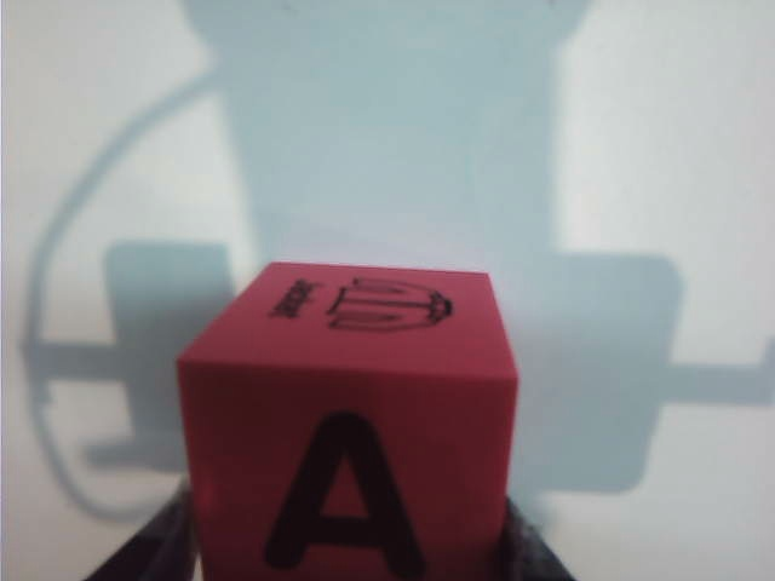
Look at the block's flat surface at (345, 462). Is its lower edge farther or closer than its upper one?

Farther.

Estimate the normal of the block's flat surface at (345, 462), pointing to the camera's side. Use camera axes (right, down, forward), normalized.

(-0.03, 0.33, -0.94)

